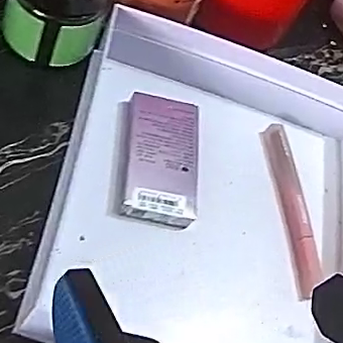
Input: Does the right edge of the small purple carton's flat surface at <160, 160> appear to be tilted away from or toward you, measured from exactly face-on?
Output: Away
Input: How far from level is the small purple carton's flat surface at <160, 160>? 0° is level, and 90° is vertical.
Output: 0°
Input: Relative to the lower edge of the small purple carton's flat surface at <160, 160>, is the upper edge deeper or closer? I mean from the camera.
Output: Deeper
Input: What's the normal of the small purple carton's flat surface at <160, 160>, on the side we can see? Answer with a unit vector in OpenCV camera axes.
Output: x=0.35, y=-0.46, z=-0.82
